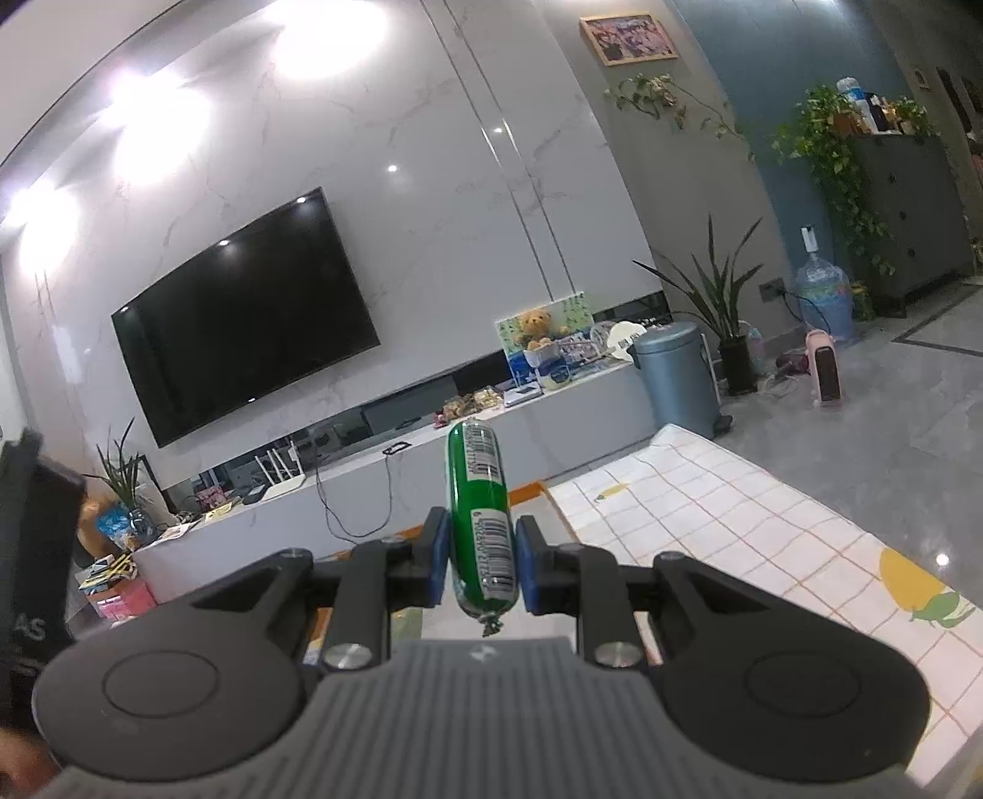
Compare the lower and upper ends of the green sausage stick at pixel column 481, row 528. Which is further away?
the upper end
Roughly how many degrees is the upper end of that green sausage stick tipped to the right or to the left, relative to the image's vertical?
6 degrees to the left
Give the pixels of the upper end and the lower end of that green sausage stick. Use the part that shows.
column 470, row 419 and column 493, row 635
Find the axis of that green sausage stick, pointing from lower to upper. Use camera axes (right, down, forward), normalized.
[-0.10, -0.63, 0.77]
